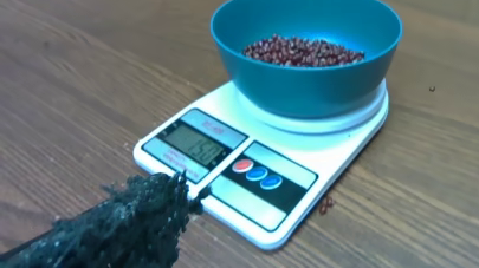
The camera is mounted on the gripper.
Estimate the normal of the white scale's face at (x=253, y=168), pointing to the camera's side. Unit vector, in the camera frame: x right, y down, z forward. x=-0.17, y=-0.68, z=-0.72
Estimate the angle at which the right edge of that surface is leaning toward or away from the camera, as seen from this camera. 11 degrees toward
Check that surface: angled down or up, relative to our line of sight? Up
